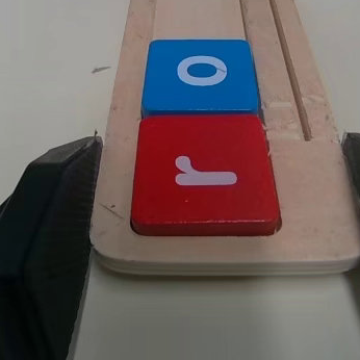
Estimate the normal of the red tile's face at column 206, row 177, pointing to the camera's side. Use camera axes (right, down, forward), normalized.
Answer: x=-0.05, y=-0.60, z=-0.80
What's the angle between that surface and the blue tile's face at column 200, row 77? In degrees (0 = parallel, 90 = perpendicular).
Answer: 1 deg
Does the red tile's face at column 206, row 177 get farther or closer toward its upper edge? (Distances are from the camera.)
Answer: farther
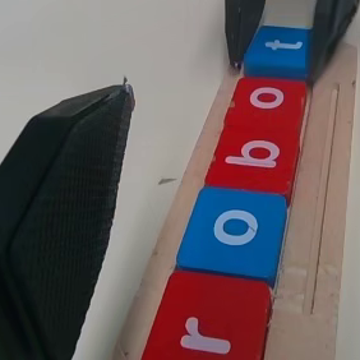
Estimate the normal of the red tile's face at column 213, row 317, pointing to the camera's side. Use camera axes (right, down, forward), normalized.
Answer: x=-0.19, y=-0.65, z=-0.74
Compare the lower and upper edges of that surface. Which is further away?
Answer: upper
